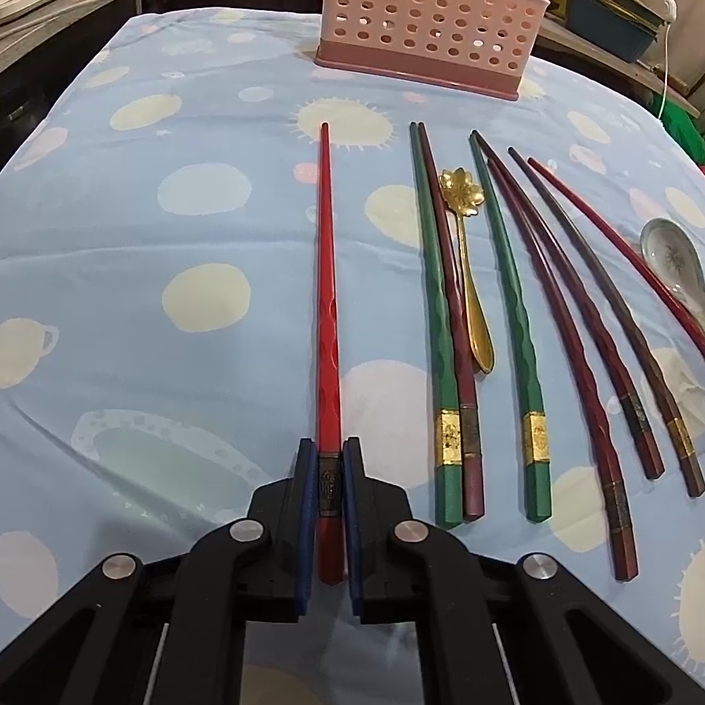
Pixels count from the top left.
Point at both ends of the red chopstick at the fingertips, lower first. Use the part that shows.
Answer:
(331, 584) and (324, 123)
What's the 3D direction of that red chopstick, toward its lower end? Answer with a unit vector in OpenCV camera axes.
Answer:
[0.05, 0.84, -0.54]
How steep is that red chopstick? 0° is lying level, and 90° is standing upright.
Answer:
2 deg
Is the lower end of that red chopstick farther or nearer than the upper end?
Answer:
nearer
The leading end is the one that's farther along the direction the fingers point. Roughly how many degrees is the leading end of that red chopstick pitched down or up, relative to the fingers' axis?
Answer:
up by 41 deg
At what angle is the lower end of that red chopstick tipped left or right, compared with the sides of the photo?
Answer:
right by 1 deg
